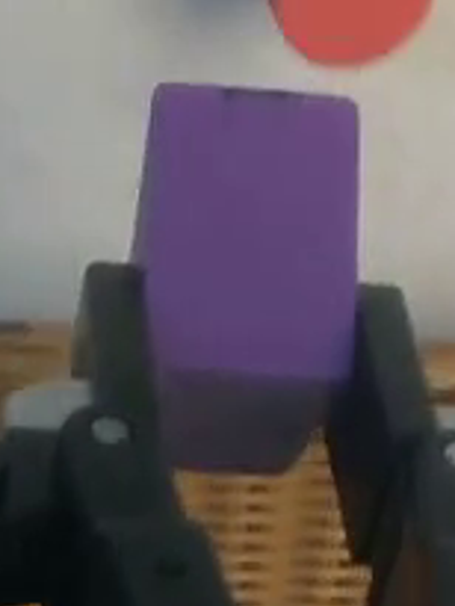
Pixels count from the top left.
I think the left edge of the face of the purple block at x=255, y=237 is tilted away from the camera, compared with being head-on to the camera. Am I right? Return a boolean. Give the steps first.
Normal (right, down, forward): (0.13, -0.52, -0.84)
Result: False
